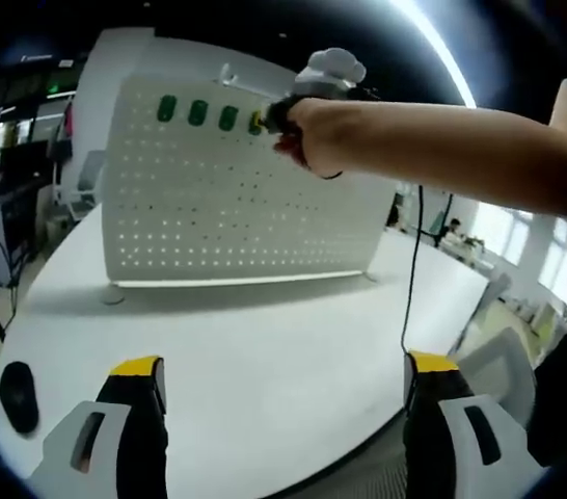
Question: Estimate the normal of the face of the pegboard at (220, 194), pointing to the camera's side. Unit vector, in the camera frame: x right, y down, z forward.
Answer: (0.48, 0.42, -0.77)

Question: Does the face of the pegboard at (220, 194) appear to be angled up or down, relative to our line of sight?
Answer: Down

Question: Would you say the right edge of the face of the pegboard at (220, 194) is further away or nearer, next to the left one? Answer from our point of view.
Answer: Further away

